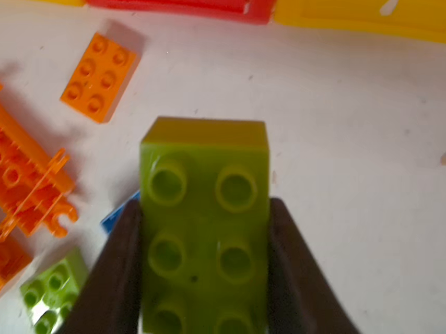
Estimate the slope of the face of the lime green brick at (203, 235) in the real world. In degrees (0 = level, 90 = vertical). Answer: 11 deg.
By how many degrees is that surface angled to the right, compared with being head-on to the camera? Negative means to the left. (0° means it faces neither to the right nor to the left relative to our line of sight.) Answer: -4
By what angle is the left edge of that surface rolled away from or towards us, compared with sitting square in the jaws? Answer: Away by 5 deg.
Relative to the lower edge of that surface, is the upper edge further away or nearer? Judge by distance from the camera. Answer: Nearer.
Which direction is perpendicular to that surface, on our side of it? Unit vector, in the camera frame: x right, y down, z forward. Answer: (0.00, 0.34, -0.94)
